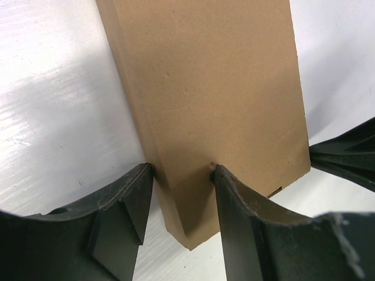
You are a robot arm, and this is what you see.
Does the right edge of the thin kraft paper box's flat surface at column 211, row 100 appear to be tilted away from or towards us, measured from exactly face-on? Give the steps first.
Normal (right, down, forward): x=0.46, y=0.11, z=-0.88
Result: away
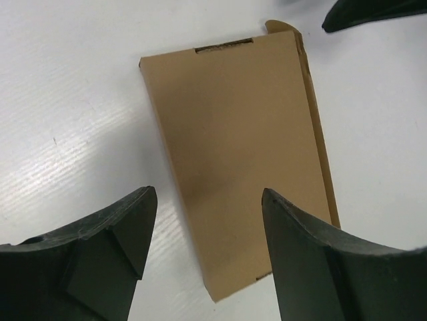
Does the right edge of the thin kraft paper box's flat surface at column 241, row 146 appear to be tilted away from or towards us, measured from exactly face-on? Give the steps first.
Normal (right, down, forward): x=0.31, y=0.07, z=-0.95
Result: away
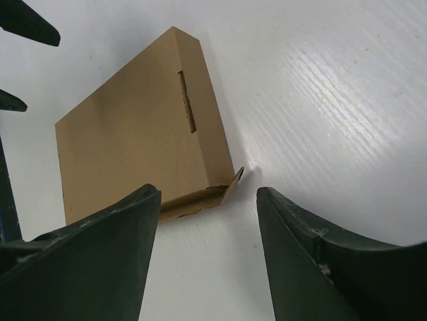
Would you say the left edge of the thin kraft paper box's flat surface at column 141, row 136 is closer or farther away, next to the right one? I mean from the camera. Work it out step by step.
Normal (right, down, forward): x=-0.56, y=-0.02, z=-0.83
Result: farther away
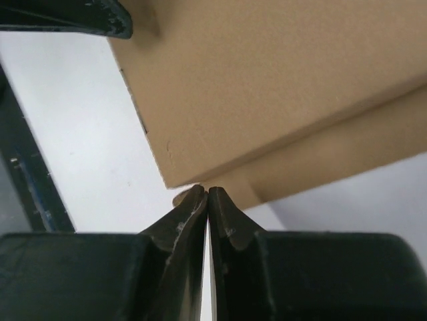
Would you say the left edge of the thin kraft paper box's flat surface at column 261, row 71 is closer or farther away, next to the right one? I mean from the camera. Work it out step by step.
Normal (right, down, forward): x=-0.54, y=0.21, z=-0.81
Result: farther away
